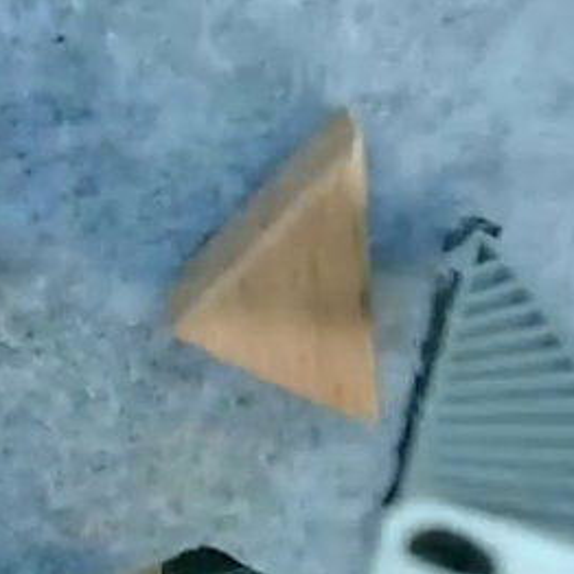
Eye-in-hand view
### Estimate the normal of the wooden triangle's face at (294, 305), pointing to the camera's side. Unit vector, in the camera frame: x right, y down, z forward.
(0.21, 0.67, -0.71)

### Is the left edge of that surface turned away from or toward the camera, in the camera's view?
Toward the camera

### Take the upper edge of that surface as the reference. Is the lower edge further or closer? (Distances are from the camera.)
Further

